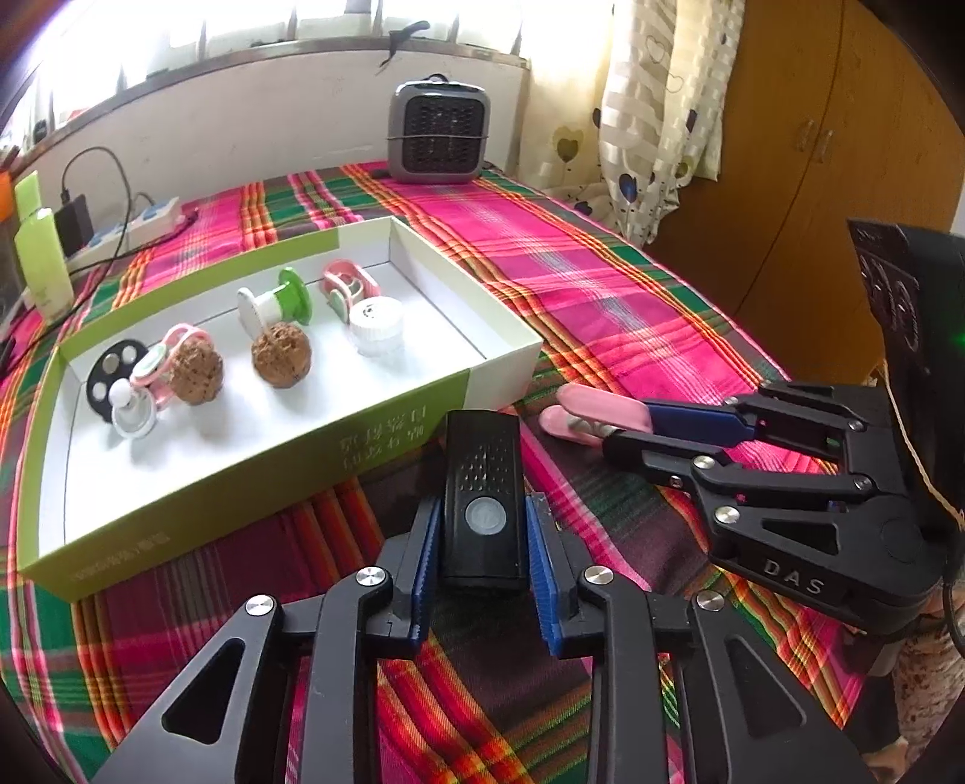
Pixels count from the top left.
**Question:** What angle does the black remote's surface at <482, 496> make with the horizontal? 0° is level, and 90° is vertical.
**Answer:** 2°

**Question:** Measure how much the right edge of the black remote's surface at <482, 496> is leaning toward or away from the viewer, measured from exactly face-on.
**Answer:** away from the viewer by 7°

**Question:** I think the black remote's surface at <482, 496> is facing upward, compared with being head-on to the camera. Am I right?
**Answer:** yes

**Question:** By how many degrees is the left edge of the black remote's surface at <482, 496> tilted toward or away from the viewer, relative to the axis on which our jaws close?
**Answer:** toward the viewer by 6°

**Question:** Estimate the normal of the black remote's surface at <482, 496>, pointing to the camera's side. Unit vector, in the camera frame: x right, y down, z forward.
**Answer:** (0.11, -0.68, -0.73)

